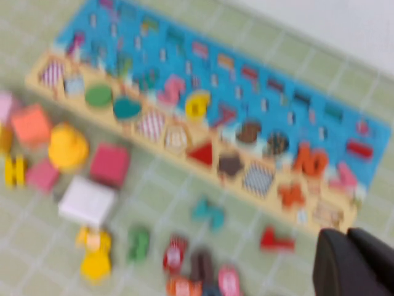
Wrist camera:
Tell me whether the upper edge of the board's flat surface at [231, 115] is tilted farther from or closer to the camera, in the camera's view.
Farther from the camera

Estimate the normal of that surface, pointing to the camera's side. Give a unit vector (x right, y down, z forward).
(0.10, -0.30, -0.95)

